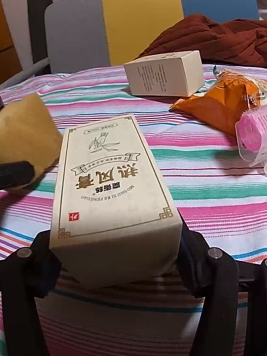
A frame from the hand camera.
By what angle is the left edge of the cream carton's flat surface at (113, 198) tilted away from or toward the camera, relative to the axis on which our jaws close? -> 8° away
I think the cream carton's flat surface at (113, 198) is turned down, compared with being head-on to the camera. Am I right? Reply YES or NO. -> NO
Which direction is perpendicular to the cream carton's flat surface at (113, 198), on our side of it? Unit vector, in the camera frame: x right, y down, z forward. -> [-0.09, -0.68, -0.73]
